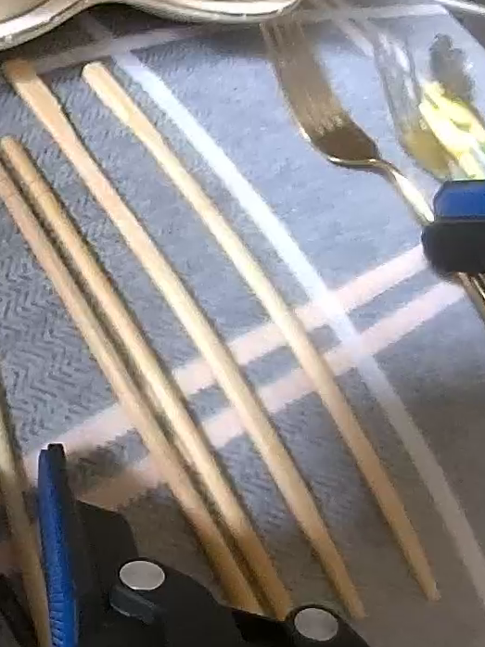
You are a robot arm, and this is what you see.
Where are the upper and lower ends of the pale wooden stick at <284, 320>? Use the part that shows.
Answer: <87, 65> and <435, 600>
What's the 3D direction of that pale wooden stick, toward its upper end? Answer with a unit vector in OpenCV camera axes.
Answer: [-0.55, -0.82, 0.14]
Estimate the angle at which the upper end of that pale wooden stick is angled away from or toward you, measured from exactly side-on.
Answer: away from me by 8 deg
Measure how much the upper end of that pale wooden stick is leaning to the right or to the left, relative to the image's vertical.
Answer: to the left by 33 deg
